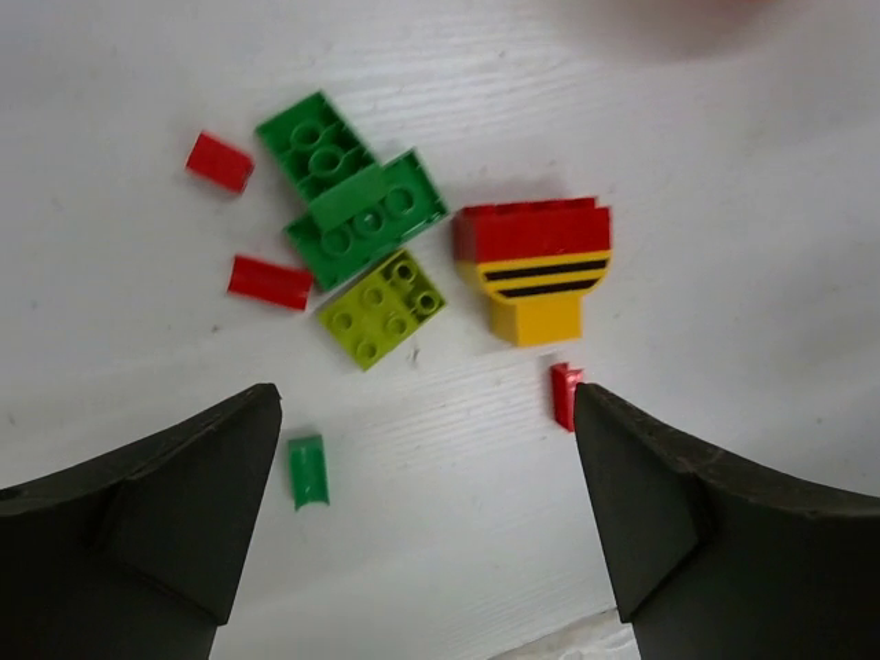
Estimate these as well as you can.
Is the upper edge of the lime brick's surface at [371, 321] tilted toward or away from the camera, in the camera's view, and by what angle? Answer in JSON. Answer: {"direction": "toward", "degrees": 8}
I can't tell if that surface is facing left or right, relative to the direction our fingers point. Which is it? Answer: Right.
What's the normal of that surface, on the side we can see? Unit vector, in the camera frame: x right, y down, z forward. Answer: (0.24, 0.16, -0.96)
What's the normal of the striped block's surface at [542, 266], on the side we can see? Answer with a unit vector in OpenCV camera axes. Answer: (0.26, 0.17, -0.95)
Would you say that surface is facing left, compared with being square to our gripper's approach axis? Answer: No.
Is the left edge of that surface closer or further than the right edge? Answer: Closer.
